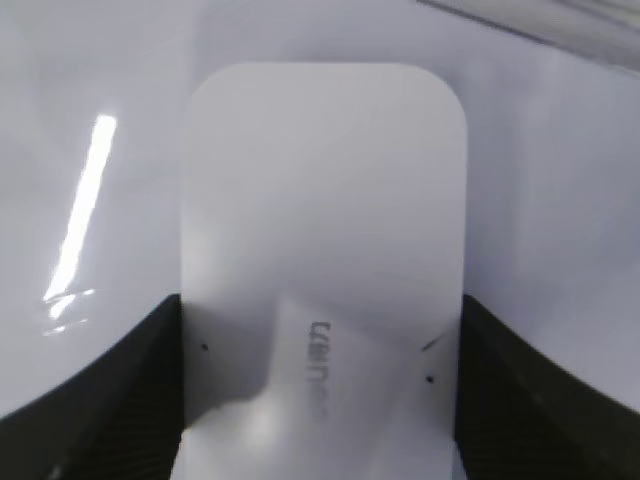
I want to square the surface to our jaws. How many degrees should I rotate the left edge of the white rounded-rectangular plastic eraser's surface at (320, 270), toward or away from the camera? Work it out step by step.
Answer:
Normal (right, down, forward): x=-0.04, y=0.10, z=-0.99
Line between the fingertips: x=1.00, y=-0.01, z=0.02
Result: turn it 4° toward the camera
